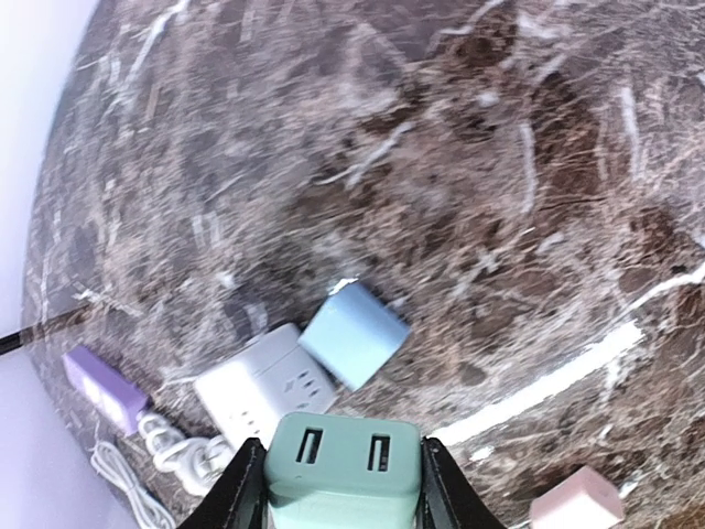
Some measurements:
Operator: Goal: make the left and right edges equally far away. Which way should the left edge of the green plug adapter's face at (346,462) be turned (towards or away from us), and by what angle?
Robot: turn it away from us by 2°
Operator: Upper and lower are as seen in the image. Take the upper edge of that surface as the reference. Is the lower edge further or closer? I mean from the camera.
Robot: closer
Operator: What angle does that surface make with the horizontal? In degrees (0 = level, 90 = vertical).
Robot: 70°
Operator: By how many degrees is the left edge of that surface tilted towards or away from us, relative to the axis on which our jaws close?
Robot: towards us by 2°
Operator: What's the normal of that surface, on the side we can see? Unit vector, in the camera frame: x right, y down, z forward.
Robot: [0.04, -0.78, -0.62]
